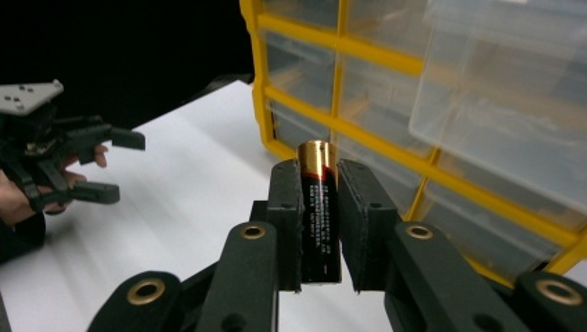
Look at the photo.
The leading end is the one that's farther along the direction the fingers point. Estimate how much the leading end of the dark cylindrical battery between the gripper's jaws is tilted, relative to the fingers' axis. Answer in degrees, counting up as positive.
45
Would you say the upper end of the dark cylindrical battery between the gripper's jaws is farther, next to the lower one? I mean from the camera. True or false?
True
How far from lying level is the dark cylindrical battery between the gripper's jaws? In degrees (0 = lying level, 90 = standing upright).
21 deg
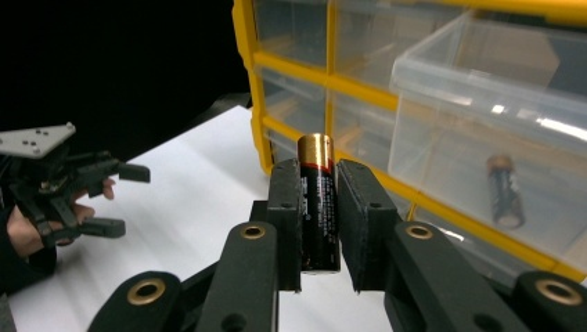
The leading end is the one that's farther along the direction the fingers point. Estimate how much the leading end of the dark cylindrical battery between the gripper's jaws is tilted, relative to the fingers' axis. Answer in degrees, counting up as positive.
56
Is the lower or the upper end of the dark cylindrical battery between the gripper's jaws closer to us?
The lower end
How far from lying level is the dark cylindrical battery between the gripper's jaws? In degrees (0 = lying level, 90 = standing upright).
34 deg
